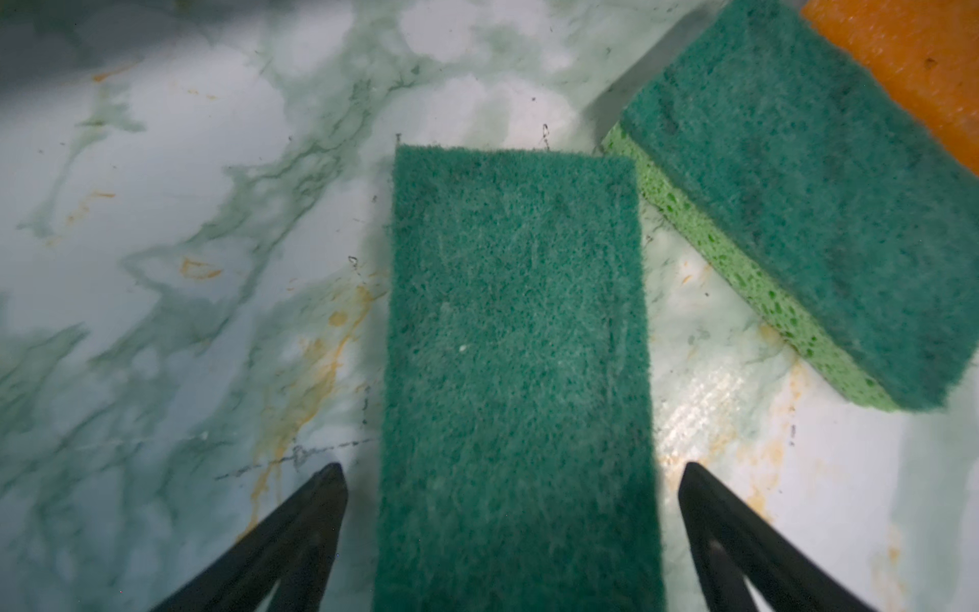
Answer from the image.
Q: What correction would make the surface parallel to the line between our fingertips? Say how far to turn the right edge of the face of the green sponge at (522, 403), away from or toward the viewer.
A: Turn it 3° toward the viewer.
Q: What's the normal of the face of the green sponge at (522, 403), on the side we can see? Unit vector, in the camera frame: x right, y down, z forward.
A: x=0.01, y=-0.11, z=-0.99
